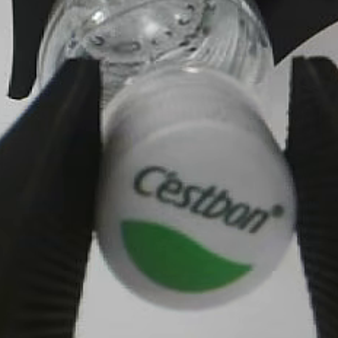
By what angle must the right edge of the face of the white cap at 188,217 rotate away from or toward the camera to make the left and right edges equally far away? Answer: turn it toward the camera by 2°
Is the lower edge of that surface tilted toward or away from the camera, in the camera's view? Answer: away from the camera
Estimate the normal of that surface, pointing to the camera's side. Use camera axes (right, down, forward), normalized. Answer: x=0.01, y=0.42, z=-0.91
